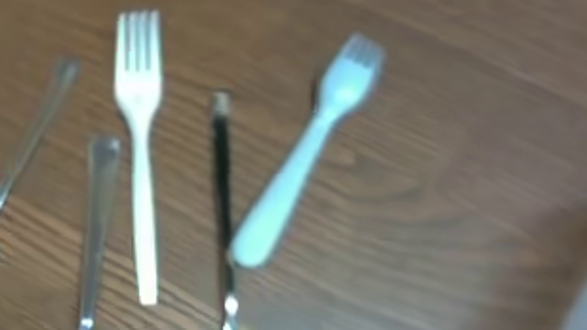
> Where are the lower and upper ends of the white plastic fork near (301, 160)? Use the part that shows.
(240, 265) and (371, 40)
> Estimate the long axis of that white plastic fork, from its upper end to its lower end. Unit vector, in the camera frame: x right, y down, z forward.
x=-0.43, y=0.78, z=-0.45
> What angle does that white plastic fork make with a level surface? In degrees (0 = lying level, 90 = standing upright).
1 degree
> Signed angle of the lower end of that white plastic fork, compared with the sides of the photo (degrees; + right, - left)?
-30
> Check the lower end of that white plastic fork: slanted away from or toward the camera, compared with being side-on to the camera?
toward
